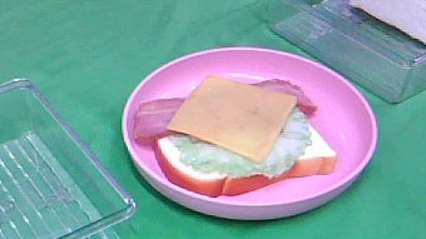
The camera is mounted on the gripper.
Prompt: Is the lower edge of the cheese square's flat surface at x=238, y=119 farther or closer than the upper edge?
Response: closer

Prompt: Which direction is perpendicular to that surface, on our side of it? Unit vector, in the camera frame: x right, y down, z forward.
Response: [0.04, -0.77, -0.64]

